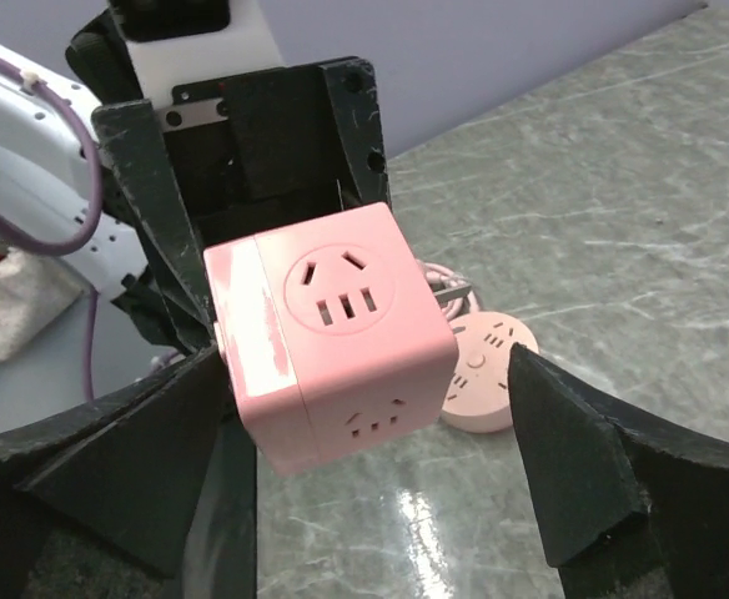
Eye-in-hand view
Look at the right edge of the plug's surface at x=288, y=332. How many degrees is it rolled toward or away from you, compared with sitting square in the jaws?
Away from me by 1 degree.
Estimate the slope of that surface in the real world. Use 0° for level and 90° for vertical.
25 degrees.
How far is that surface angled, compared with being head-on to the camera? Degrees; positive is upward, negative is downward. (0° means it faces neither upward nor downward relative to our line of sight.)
30
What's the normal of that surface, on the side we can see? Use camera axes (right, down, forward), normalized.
x=-0.02, y=-0.54, z=-0.84
